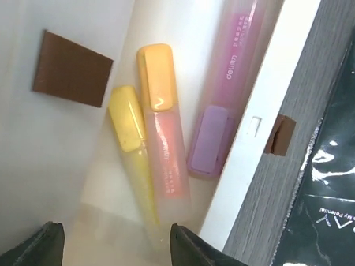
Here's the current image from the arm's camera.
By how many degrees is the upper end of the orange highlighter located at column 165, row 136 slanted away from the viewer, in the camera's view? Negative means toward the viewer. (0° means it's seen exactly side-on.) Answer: -6
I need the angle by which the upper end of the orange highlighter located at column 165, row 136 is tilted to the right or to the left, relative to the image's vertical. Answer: 7 degrees left.
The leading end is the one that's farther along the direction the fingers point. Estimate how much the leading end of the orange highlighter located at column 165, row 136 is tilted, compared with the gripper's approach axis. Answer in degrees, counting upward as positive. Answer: 54
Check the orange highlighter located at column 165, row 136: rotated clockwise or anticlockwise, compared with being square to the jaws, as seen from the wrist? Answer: Anticlockwise.
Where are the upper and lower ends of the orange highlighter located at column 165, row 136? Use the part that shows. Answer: column 153, row 44 and column 175, row 222
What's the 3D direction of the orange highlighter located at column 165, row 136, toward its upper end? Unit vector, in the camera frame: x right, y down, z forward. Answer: [-0.13, -0.99, -0.09]
